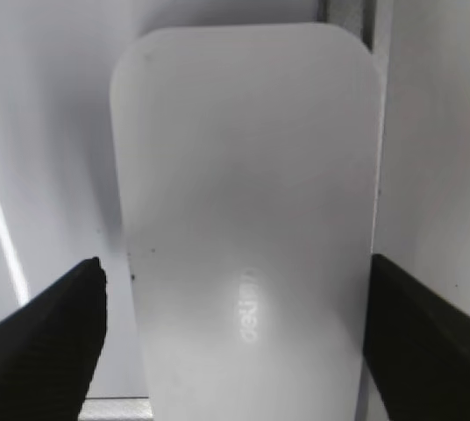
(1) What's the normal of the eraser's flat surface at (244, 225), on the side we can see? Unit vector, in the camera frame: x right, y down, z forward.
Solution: (-0.03, 0.39, -0.92)
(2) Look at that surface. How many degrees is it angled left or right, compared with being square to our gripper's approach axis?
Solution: 3° left.
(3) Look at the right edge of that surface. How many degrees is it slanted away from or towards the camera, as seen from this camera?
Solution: 0°.
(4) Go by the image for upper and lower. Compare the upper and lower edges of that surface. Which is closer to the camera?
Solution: Upper.
